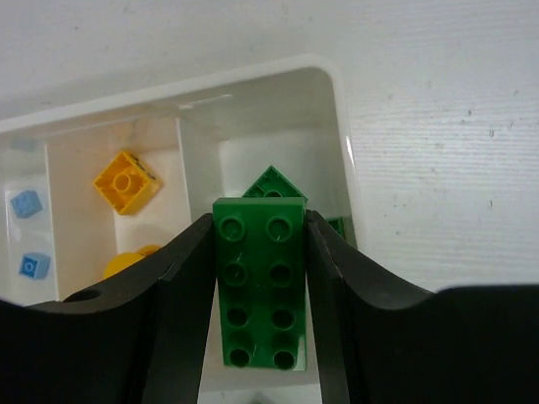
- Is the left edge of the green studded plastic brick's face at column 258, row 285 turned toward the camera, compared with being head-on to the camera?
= No.
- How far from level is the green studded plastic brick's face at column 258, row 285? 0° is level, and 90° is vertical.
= 11 degrees.
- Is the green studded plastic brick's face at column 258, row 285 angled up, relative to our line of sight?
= No.
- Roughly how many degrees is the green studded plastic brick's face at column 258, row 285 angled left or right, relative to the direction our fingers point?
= 8 degrees left.
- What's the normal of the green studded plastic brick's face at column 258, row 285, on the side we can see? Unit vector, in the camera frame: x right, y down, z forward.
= x=-0.12, y=0.17, z=-0.98
